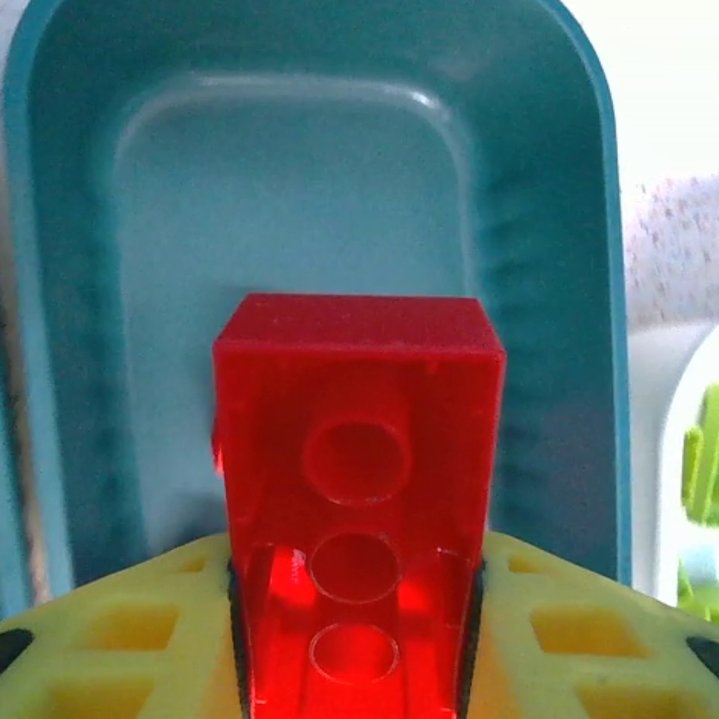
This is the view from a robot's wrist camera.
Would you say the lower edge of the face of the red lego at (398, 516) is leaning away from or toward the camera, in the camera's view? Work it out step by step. Normal (right, down, forward): (0.04, 0.34, -0.94)
Result: Away
